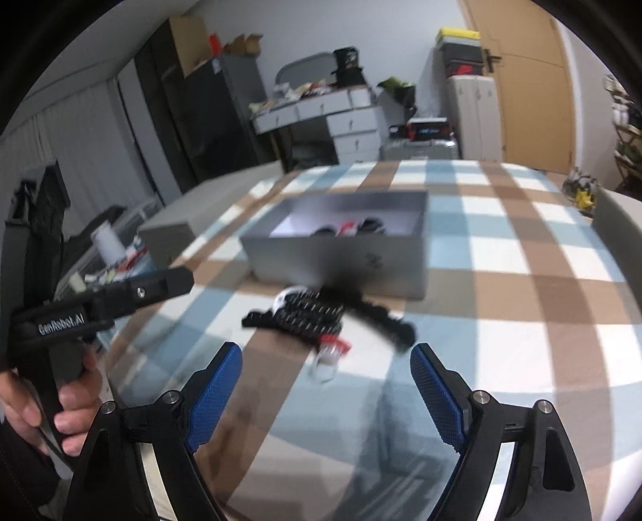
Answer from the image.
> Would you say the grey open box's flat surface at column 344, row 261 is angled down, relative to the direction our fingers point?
Yes
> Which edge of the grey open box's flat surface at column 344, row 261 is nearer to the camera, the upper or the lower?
Upper
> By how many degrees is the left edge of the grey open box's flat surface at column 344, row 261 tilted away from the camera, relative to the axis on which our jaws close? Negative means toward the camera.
23
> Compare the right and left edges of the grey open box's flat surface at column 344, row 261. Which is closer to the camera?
Right
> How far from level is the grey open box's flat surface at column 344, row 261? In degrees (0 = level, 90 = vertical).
89 degrees
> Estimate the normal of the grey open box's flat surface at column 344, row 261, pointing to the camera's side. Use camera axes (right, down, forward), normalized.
(-0.40, 0.59, -0.70)
